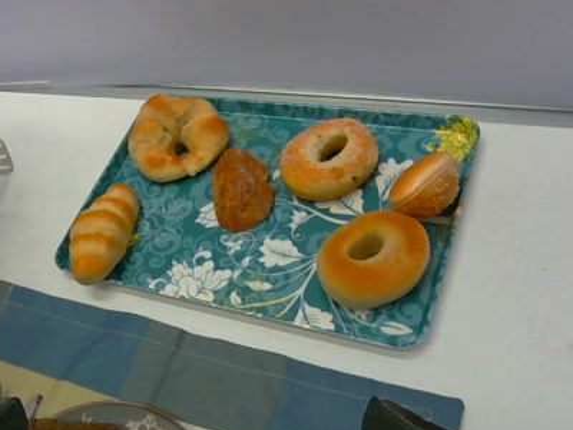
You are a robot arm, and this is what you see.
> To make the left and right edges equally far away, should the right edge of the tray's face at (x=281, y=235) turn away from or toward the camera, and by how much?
Turn it away from the camera by 10 deg
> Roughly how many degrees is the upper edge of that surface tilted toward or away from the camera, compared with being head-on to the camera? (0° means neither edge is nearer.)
Away by 38 deg
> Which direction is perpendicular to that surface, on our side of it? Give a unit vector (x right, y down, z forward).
[-0.13, -0.64, -0.76]
